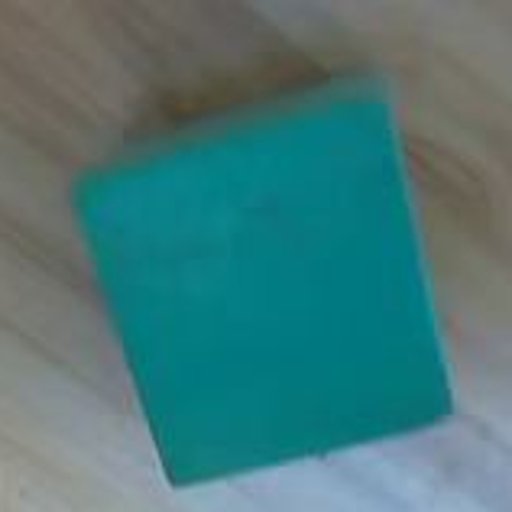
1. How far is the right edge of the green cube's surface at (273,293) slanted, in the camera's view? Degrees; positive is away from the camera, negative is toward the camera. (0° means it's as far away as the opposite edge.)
-5
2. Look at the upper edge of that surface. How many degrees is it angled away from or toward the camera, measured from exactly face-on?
Toward the camera by 12°
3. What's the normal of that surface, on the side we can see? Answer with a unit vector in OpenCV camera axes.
[-0.10, 0.18, -0.98]
